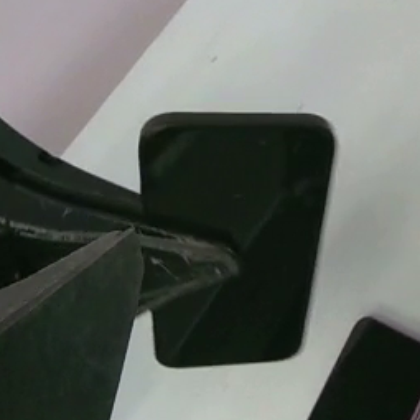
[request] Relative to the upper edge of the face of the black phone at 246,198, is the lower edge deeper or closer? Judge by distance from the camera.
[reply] Deeper
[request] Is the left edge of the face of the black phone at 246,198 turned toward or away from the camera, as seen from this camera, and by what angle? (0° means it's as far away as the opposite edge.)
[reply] Toward the camera by 5°
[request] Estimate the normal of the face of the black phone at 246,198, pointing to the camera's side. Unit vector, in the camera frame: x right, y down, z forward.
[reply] (0.02, 0.58, -0.82)
